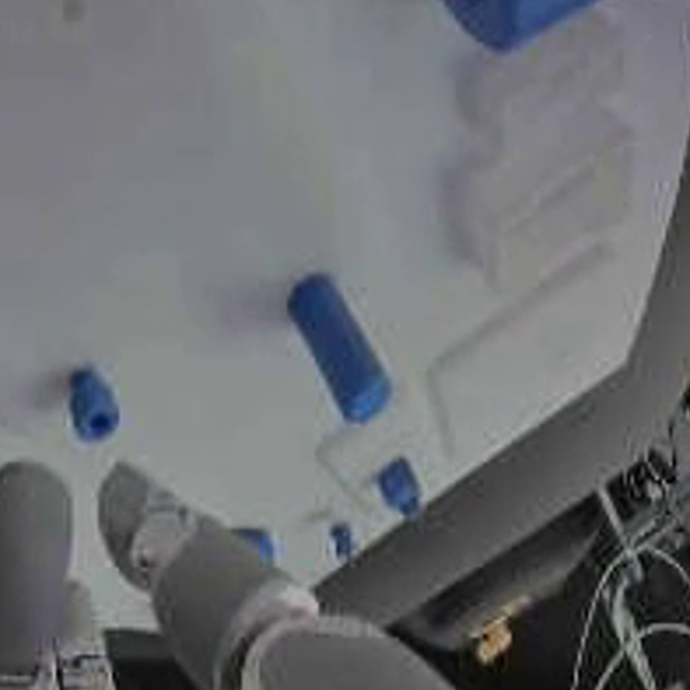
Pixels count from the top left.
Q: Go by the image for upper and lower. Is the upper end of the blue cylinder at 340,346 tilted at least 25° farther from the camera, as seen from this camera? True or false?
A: true
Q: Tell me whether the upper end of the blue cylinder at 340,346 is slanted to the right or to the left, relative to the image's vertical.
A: to the left
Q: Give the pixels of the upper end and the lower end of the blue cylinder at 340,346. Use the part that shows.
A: 301,281 and 376,413
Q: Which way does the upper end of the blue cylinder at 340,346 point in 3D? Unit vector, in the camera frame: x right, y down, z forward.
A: [-0.47, -0.69, 0.55]
